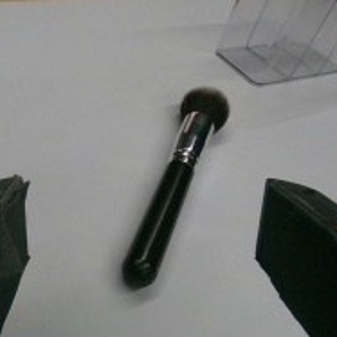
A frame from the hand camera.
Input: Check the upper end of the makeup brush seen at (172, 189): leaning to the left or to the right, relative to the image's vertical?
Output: to the right
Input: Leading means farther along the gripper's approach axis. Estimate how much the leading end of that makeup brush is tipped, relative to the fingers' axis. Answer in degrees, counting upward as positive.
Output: 27
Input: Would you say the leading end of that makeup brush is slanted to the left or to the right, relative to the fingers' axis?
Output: to the right
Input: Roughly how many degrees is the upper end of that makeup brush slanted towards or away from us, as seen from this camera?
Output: 50° away from us
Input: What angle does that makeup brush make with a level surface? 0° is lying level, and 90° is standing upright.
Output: 2°
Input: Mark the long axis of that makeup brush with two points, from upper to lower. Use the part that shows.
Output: (211, 87) and (133, 287)
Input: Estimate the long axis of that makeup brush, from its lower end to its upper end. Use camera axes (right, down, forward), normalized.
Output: [0.25, -0.62, 0.75]
